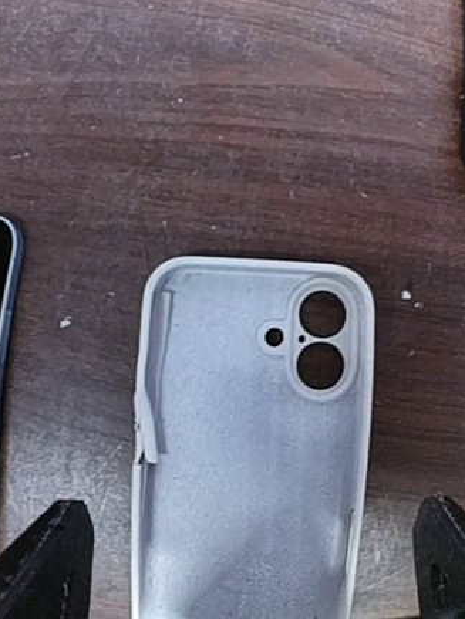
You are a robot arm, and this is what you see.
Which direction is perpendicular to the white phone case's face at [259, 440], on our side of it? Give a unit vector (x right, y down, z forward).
(0.00, -0.08, -1.00)

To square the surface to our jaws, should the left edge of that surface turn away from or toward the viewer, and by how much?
Turn it 3° away from the viewer

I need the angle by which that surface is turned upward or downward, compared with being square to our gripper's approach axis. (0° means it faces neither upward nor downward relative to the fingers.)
32° up

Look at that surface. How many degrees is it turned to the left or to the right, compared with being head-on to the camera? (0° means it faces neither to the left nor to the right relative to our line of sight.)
3° right

